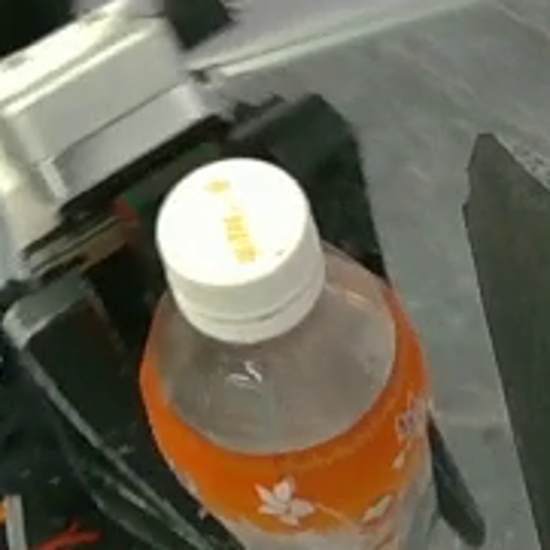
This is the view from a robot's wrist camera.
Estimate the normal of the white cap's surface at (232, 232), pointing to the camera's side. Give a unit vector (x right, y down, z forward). (-0.13, -0.50, -0.85)
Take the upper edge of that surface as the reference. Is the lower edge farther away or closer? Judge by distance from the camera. Closer
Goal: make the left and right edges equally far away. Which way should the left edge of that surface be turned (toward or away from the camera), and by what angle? Turn it 11 degrees toward the camera
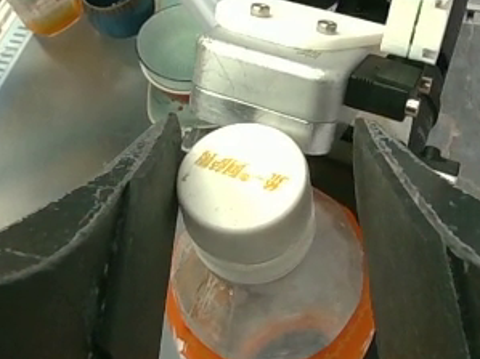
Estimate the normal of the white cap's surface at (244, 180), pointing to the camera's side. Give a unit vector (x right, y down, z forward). (-0.13, -0.49, -0.86)
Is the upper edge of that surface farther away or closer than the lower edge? Farther away
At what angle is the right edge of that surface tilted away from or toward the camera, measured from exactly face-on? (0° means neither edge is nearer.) 8 degrees toward
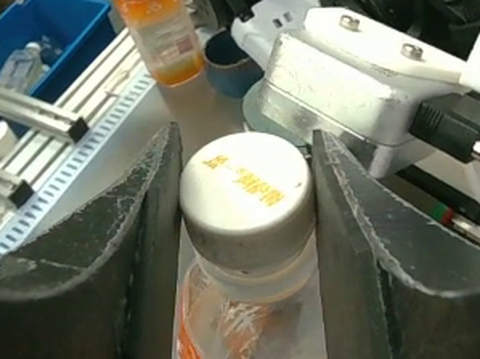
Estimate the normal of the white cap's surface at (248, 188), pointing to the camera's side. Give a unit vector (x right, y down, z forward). (-0.14, -0.61, -0.78)
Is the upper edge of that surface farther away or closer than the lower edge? Farther away
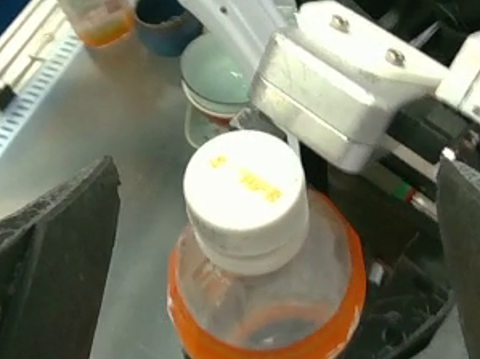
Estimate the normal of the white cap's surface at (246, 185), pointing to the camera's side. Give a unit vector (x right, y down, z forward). (-0.15, -0.45, -0.88)
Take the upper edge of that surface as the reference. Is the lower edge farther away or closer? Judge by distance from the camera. Closer
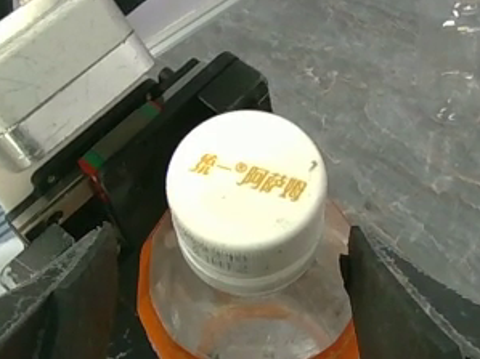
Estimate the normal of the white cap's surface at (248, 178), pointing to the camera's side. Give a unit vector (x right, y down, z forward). (-0.09, -0.43, -0.90)
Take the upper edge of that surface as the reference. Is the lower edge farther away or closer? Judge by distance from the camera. Closer
